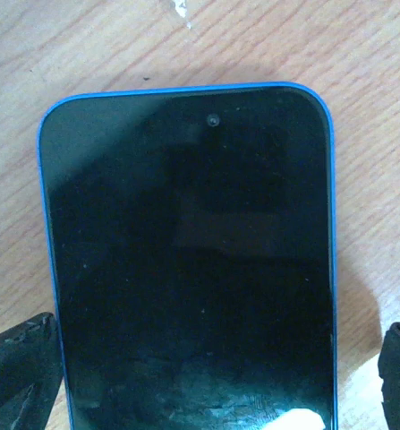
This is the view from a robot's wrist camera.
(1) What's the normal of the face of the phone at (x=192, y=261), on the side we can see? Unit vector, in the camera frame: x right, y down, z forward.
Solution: x=-0.07, y=0.11, z=-0.99
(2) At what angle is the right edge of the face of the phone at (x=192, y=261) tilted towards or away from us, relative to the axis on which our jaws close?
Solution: 0 degrees.
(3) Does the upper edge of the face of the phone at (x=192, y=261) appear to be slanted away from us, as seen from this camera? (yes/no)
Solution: No.
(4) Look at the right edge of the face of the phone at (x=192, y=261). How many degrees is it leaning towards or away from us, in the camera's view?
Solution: 5 degrees towards us.
